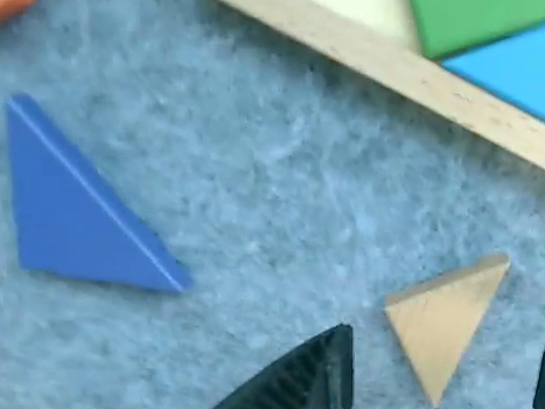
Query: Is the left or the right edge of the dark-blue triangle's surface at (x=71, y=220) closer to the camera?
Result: The right edge
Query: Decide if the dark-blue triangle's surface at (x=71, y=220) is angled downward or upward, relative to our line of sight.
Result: Downward
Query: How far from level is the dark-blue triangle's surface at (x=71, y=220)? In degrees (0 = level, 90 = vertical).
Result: 2°
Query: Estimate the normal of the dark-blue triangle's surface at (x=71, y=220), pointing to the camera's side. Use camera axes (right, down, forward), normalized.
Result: (-0.30, 0.18, -0.94)
